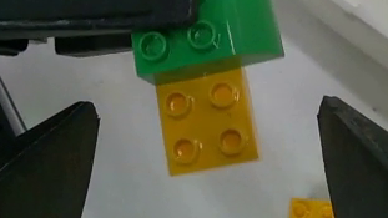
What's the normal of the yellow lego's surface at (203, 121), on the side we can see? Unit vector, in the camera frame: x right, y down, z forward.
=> x=-0.23, y=0.04, z=-0.97
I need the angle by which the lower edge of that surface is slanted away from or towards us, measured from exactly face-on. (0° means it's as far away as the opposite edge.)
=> 4° away from us
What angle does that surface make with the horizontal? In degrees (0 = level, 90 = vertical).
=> 26°
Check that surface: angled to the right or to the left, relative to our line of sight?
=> to the left
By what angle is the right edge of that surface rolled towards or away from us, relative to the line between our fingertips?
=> 9° towards us
